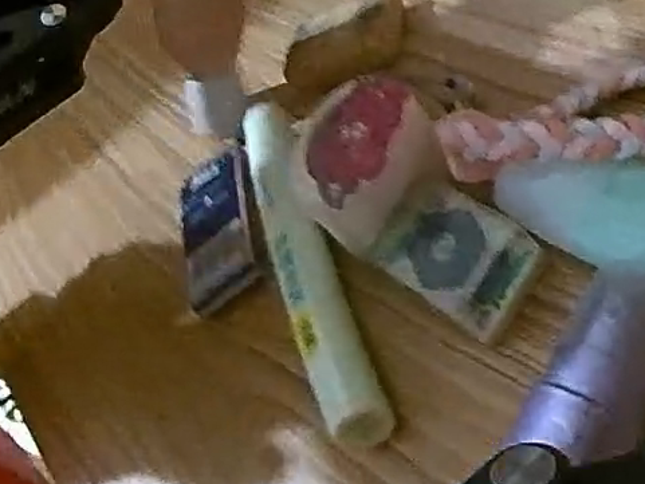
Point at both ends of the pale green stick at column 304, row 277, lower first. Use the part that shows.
column 372, row 446 and column 257, row 101
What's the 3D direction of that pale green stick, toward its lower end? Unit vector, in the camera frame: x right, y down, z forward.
(0.24, 0.68, -0.69)
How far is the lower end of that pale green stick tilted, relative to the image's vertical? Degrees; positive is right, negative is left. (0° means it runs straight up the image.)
18
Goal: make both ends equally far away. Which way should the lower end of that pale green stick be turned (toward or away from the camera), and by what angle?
Turn it 44° away from the camera
